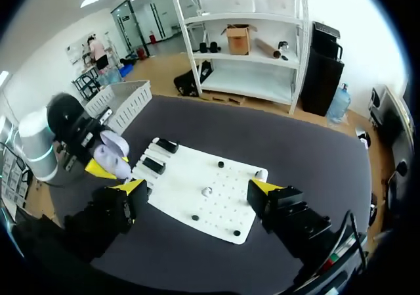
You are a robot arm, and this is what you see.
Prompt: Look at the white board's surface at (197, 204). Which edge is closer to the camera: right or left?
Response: Right.

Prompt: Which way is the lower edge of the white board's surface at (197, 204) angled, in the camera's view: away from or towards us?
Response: Towards.

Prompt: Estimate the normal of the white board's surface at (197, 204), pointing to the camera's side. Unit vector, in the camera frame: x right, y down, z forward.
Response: (-0.13, -0.55, -0.83)

